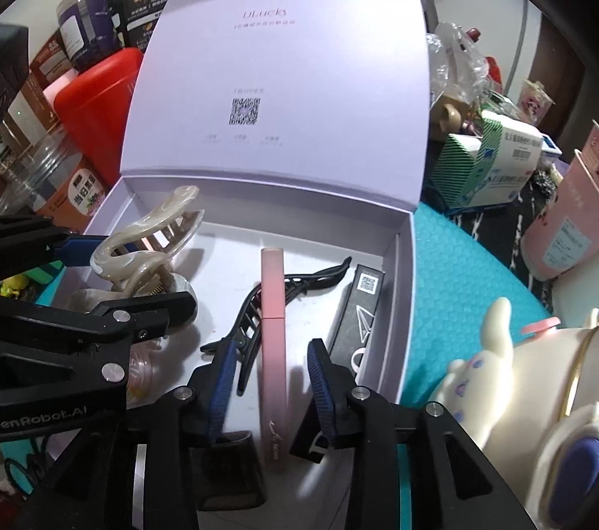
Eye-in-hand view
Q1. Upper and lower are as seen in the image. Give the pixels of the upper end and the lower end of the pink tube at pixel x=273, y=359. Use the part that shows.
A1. x=271, y=248 and x=275, y=469

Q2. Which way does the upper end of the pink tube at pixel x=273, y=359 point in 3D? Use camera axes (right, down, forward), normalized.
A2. [-0.05, -0.94, 0.33]

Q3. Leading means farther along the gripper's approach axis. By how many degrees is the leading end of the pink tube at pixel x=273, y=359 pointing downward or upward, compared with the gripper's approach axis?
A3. 59 degrees up.

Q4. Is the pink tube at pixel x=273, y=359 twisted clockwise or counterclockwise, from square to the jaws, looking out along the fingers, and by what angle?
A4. 1 degree CCW.

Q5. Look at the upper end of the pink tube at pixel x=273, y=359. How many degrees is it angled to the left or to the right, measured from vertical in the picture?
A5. 1 degree left.

